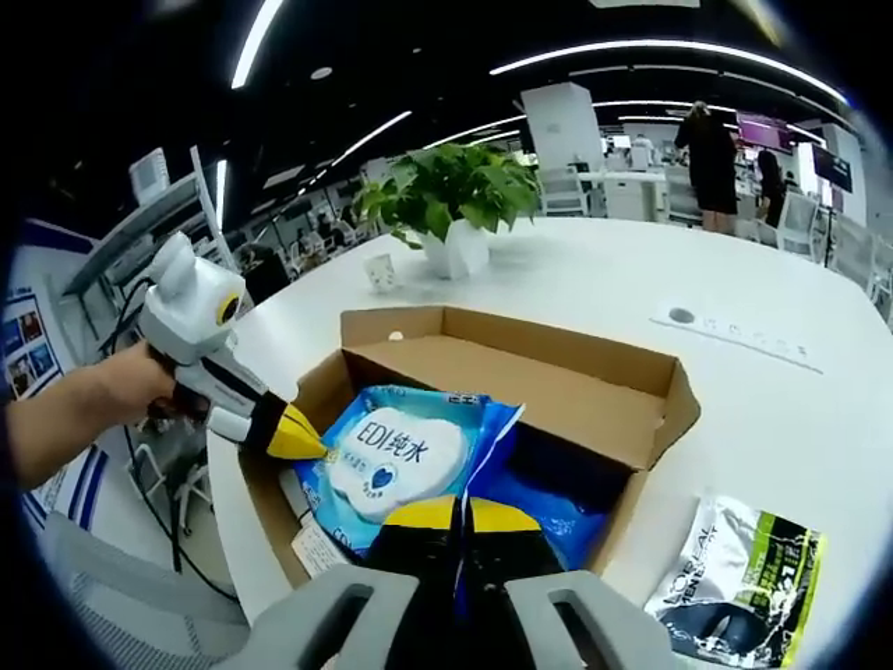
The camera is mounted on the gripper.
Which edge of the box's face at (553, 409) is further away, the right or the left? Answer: right
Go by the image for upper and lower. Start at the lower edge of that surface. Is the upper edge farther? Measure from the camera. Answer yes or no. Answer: yes
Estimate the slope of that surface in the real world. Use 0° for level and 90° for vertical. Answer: 29 degrees
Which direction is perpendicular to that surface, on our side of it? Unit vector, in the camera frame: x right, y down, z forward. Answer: (0.09, -0.98, -0.17)
